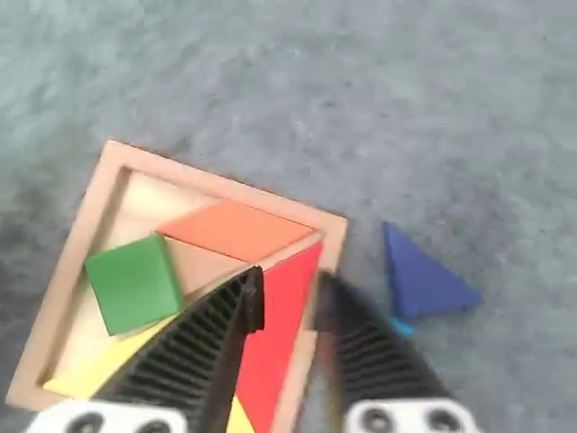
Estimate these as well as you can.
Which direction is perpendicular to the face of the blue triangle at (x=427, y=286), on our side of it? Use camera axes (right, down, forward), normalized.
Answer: x=0.14, y=-0.21, z=-0.97
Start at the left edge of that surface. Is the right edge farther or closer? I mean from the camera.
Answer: Farther.
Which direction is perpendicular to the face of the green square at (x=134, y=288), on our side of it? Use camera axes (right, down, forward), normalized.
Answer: x=0.08, y=-0.14, z=-0.99
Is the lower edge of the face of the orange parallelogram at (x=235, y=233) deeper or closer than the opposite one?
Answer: Closer.
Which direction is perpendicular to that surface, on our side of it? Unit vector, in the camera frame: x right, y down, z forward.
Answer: x=0.13, y=-0.19, z=-0.97
